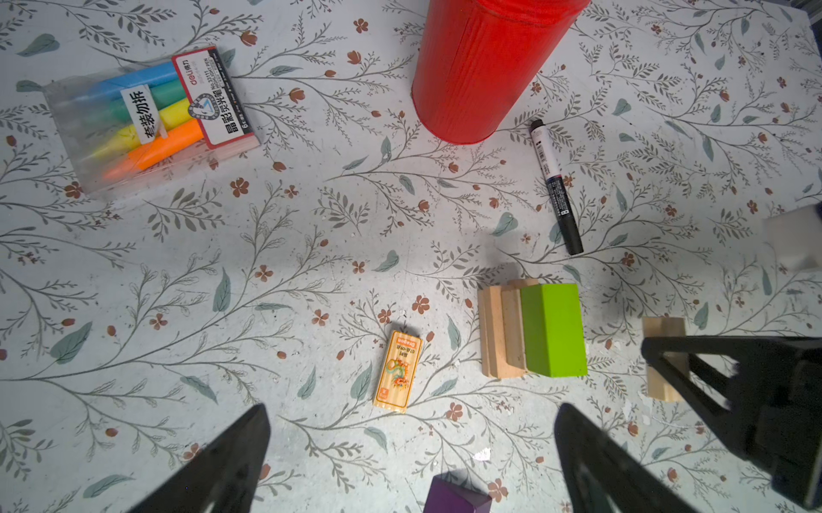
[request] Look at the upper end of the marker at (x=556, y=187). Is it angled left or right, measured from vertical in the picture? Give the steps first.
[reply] Ends: upper (x=535, y=120); lower (x=576, y=254)
Result: left
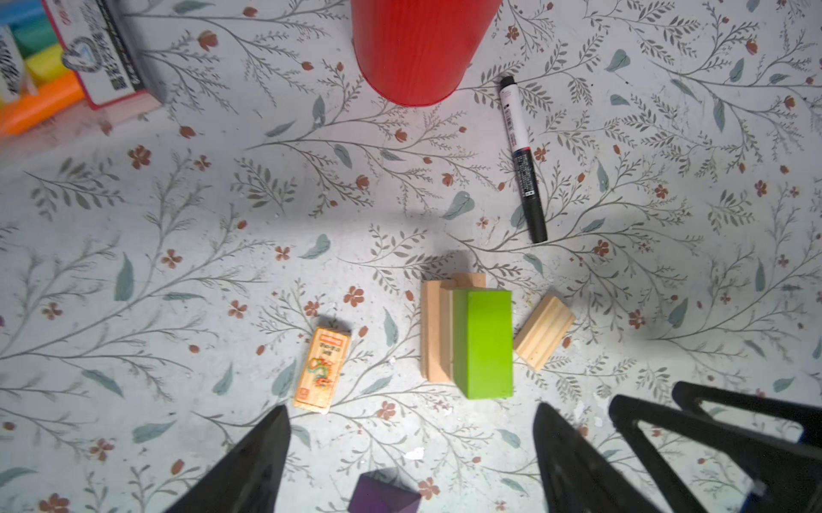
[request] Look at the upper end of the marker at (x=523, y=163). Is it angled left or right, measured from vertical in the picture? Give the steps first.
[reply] Ends: upper (x=505, y=76); lower (x=539, y=243)
Result: left
